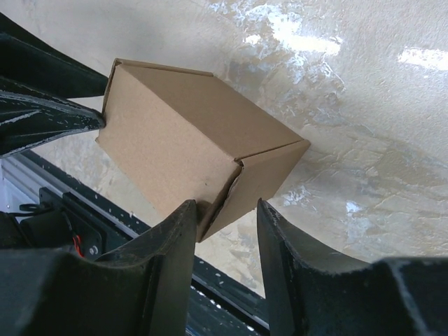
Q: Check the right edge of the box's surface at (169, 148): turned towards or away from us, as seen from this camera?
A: Towards us.
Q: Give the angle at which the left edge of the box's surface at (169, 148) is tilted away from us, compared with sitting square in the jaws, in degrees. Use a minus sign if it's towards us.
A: 32
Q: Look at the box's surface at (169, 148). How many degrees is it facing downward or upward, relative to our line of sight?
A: Downward by 3°.
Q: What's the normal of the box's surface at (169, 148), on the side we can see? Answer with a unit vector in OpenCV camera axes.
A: (-0.55, 0.09, -0.83)
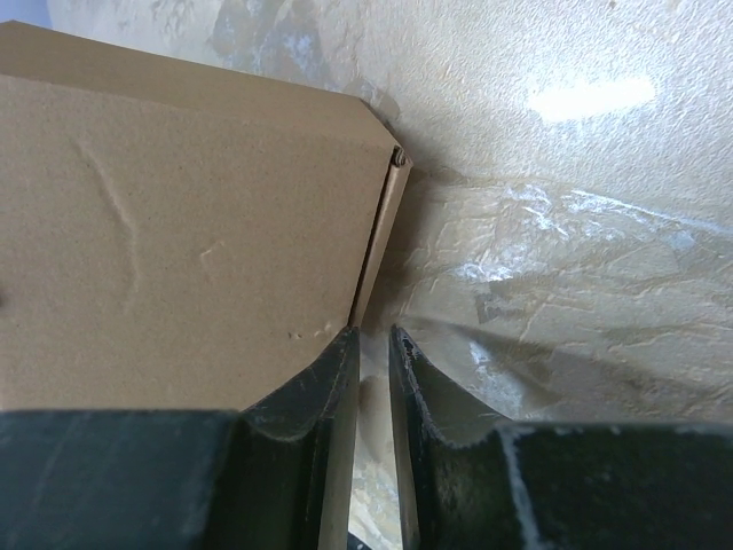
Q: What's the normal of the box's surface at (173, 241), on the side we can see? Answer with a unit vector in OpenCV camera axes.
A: (0.17, 0.52, -0.84)
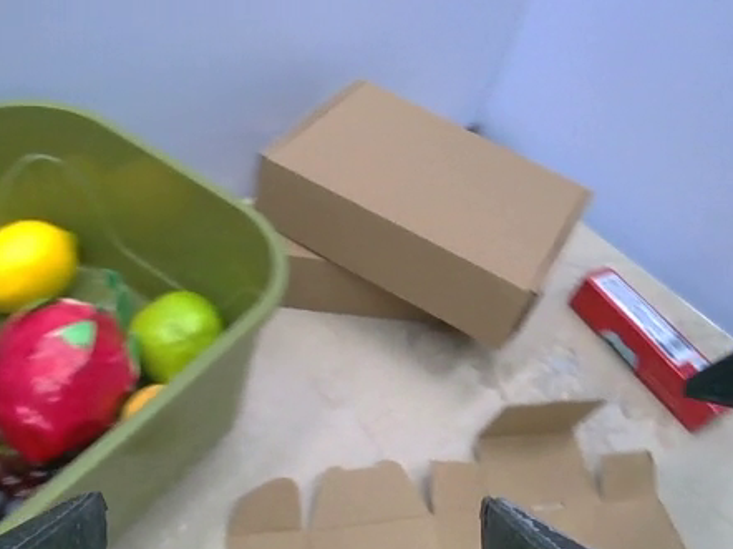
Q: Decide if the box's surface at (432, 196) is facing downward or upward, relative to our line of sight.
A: Upward.
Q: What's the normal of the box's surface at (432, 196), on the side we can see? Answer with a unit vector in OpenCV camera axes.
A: (0.22, -0.71, -0.67)
